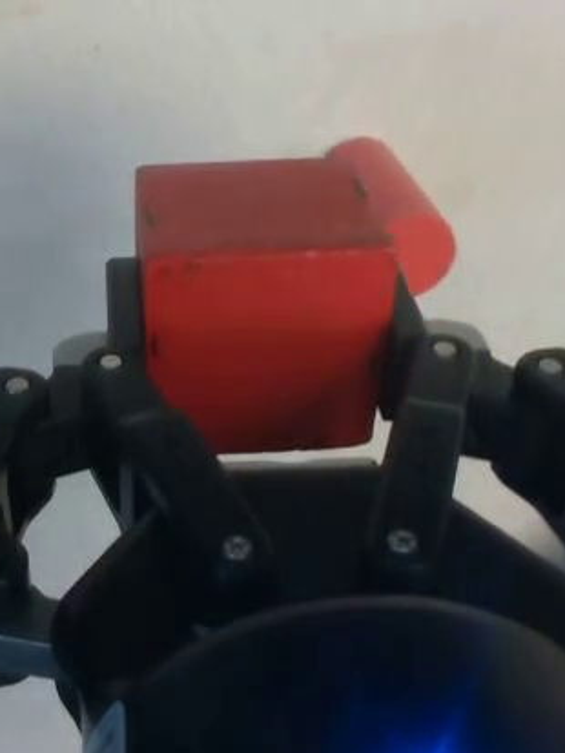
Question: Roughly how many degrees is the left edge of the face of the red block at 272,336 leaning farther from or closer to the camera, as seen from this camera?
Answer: 7° closer

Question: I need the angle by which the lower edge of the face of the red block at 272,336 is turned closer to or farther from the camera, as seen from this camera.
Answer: 31° farther

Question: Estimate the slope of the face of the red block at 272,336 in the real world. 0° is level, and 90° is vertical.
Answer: 6°

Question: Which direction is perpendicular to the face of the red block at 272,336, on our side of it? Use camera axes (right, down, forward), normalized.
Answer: (0.11, 0.55, -0.83)

